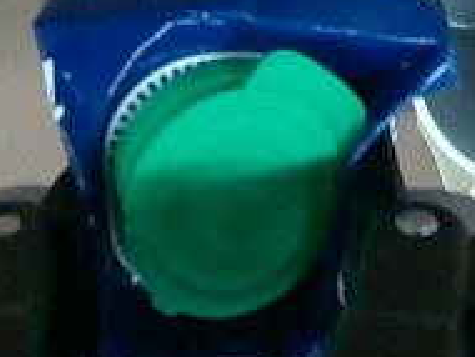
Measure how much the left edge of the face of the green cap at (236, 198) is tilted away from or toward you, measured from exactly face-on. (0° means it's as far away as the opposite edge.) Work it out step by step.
Normal (right, down, forward): [0.08, 0.34, -0.94]
Result: 5° toward
